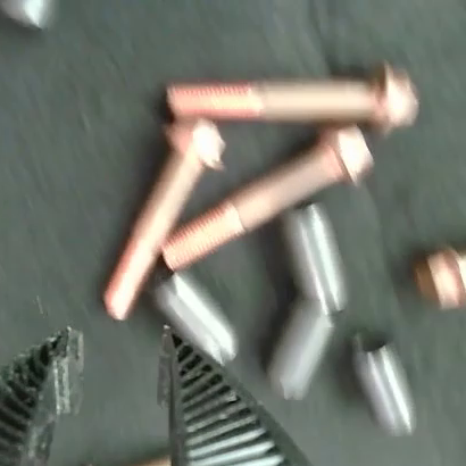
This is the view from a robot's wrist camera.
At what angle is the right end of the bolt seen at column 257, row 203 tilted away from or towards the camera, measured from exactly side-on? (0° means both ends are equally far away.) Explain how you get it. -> Ends: right column 364, row 137; left column 164, row 260
Axis, left to right (right, down, forward): x=0.85, y=-0.53, z=0.01
Result: 4° away from the camera
